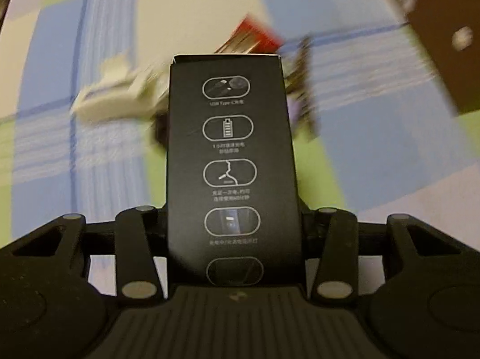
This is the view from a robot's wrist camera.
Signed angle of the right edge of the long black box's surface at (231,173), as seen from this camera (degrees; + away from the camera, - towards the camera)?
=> -2
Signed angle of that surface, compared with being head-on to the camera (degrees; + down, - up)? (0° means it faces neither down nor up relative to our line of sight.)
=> -13
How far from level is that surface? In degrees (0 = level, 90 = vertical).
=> 6°.
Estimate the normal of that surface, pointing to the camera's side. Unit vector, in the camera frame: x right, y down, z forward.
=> x=-0.01, y=-0.22, z=-0.98
